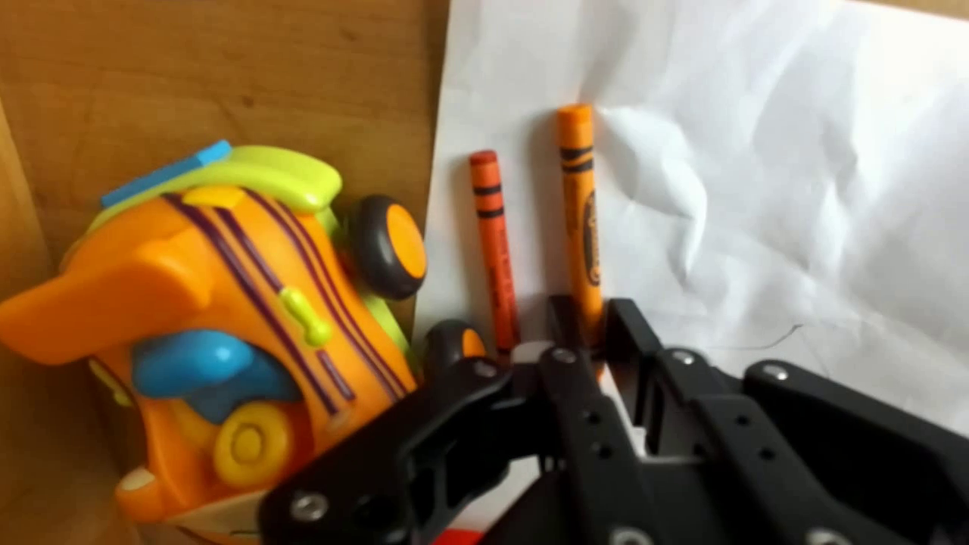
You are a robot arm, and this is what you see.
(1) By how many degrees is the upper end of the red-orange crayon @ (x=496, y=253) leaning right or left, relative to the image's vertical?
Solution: 8° left
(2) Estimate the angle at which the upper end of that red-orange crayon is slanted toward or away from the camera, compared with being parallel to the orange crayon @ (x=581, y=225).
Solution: 1° toward the camera
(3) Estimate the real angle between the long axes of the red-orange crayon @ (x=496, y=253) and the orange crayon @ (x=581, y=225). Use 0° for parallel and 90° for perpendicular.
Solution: 1°
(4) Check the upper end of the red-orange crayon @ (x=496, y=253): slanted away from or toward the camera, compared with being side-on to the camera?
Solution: Toward the camera
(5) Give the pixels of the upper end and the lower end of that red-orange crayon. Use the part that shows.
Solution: (x=482, y=150) and (x=510, y=354)
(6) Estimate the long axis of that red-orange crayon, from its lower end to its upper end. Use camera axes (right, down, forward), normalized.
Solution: x=-0.13, y=-0.89, z=-0.45
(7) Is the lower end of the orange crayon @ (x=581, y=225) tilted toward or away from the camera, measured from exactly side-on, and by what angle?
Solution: 23° away from the camera
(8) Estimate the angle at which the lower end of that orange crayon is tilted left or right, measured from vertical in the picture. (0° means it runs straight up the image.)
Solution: 4° right
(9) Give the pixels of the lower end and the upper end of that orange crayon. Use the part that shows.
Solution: (x=590, y=342) and (x=573, y=104)
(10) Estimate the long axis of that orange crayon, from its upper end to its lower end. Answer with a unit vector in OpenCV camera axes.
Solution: x=0.14, y=0.89, z=0.44
